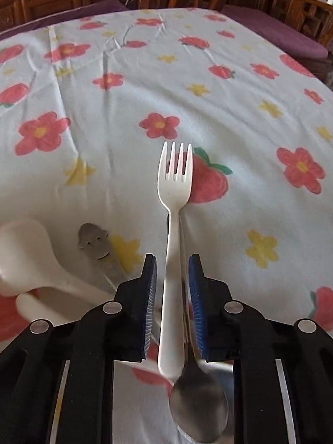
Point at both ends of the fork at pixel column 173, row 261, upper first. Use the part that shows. column 175, row 142 and column 170, row 379
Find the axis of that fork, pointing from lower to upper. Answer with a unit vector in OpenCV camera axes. (0.04, -0.86, 0.51)
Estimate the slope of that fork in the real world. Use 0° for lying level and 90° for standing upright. 5 deg
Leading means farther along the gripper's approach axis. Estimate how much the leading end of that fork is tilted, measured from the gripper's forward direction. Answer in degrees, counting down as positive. -39
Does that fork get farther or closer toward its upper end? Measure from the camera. Farther
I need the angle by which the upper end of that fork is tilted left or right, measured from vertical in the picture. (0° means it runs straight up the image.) Right by 1 deg
